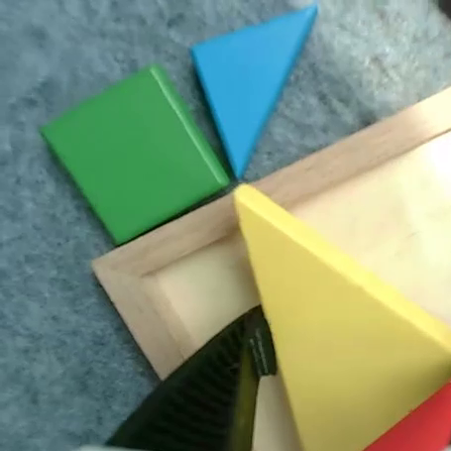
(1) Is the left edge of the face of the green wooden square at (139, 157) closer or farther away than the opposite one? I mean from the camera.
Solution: farther away
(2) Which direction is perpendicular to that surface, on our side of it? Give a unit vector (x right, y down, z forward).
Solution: (-0.18, 0.18, -0.97)
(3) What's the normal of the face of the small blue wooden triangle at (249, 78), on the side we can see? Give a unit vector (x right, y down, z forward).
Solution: (-0.17, 0.17, -0.97)
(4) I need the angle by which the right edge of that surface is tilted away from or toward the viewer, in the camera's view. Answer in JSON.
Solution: {"direction": "toward", "degrees": 7}
